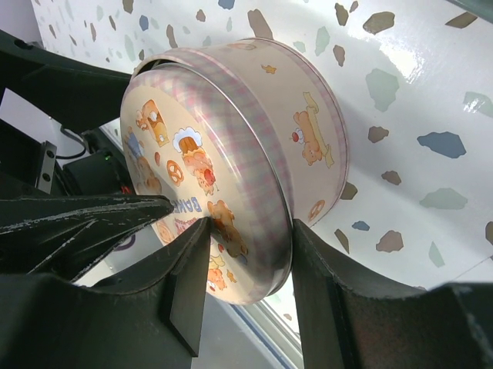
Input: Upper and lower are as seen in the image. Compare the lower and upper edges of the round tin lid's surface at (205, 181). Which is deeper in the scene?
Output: lower
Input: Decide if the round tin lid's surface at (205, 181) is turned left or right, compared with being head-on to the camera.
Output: left
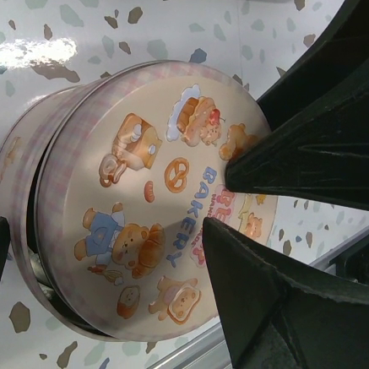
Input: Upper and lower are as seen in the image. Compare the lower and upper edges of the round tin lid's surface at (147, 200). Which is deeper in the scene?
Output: lower
